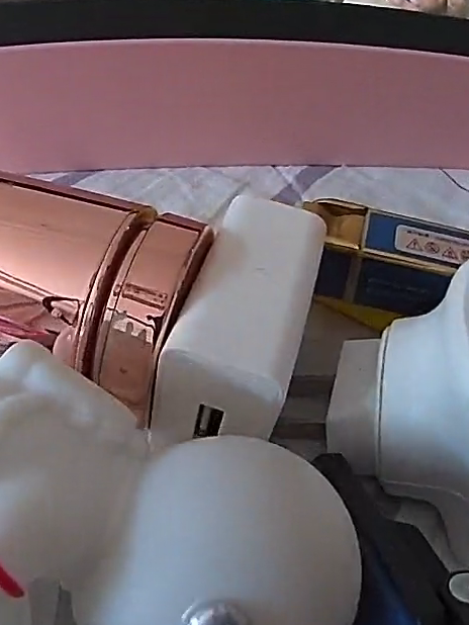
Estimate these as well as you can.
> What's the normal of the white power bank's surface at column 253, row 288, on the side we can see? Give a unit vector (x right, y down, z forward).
x=0.16, y=-0.66, z=-0.73
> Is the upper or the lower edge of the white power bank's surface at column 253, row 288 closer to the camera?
The lower edge.
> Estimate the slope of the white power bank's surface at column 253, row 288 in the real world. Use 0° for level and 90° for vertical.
1°.
